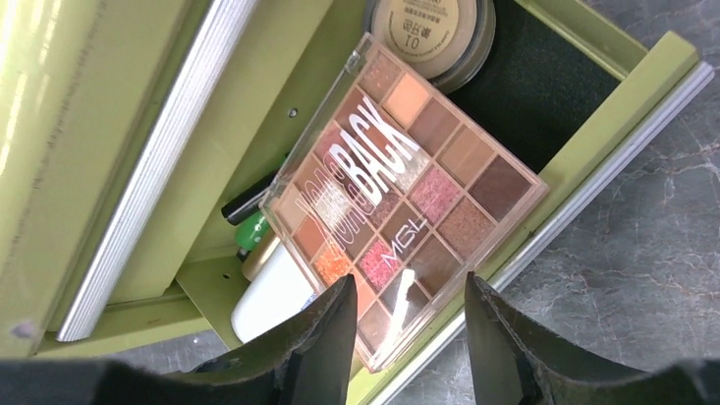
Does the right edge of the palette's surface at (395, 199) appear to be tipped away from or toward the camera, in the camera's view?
toward the camera

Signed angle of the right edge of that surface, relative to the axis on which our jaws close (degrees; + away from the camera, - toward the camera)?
-28

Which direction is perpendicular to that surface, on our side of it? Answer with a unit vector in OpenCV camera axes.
(-0.58, -0.14, -0.80)

